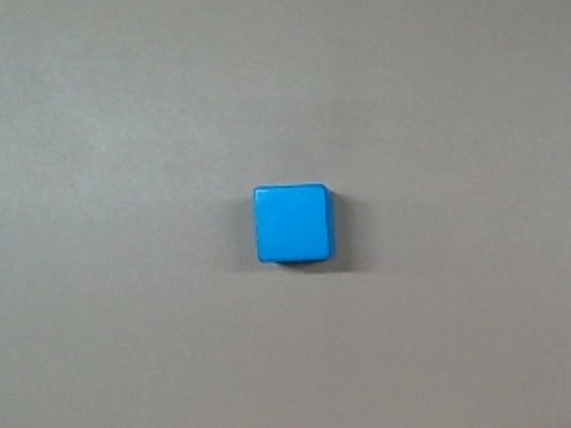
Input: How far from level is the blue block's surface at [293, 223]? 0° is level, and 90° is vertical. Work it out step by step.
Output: Normal (right, down, forward): (-0.14, -0.06, -0.99)
Up: (-0.16, -0.05, -0.99)
Result: 2 deg
